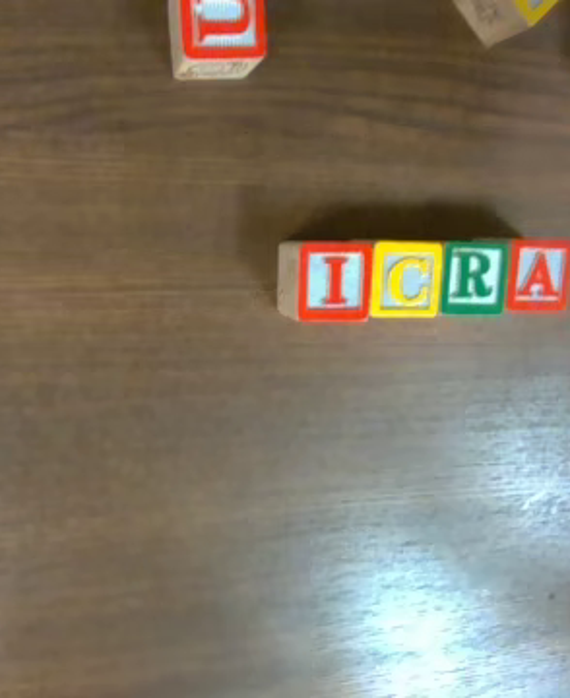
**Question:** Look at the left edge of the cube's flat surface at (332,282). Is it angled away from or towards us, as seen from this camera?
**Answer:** Towards

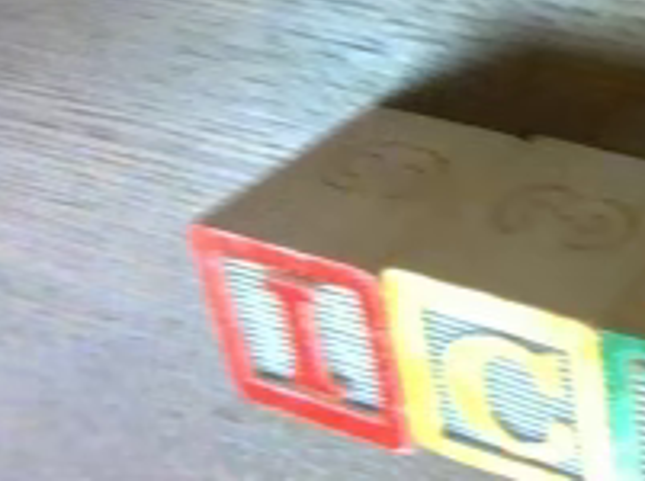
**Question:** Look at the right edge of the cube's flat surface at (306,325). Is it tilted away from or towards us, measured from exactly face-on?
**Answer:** Towards

